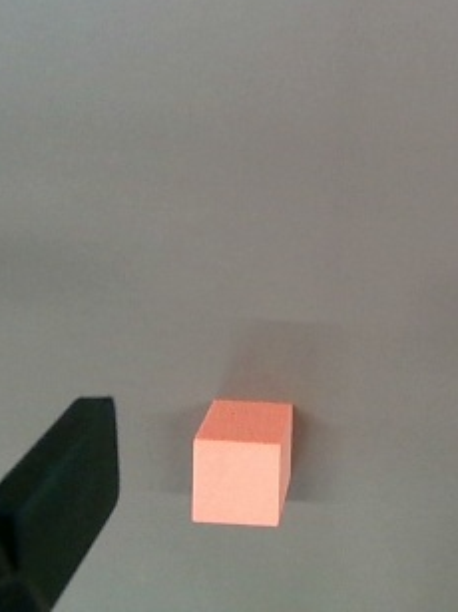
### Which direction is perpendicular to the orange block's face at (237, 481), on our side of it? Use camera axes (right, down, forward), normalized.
(-0.20, 0.34, -0.92)

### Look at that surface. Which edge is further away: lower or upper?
Lower.

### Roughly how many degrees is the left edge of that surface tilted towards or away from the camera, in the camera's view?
12° away.

